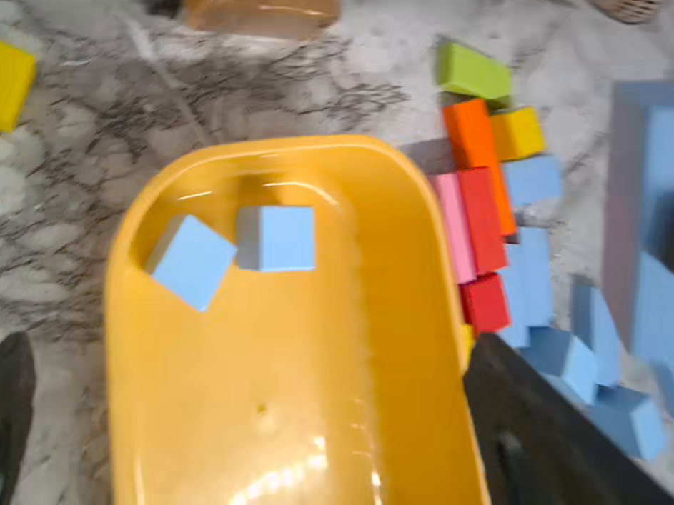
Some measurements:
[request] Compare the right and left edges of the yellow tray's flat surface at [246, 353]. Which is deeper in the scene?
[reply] Right.
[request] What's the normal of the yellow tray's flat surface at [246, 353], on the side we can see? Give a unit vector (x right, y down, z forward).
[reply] x=0.57, y=0.05, z=-0.82
